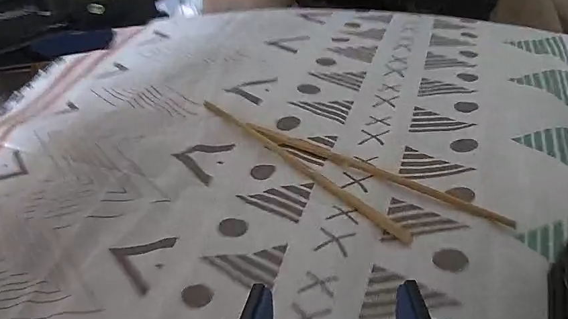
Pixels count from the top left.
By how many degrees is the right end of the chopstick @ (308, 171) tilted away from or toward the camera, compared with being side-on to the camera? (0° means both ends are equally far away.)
Toward the camera by 40°.
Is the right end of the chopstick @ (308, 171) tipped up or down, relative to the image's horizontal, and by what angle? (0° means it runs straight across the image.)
Down by 35°.
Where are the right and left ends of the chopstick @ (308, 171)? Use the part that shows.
(411, 242) and (205, 100)
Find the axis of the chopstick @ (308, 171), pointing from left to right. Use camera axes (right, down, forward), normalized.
(0.63, 0.44, -0.64)
